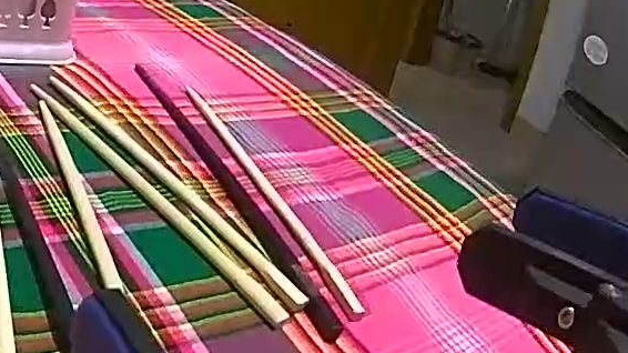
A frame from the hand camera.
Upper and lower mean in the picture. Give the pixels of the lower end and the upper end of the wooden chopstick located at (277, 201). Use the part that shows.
(361, 319) and (185, 89)

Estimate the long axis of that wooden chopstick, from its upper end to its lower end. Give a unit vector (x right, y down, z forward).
x=0.52, y=0.53, z=-0.68

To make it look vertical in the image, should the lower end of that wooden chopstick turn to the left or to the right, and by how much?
Turn it 37 degrees to the left

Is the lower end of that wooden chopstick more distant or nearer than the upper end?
Nearer

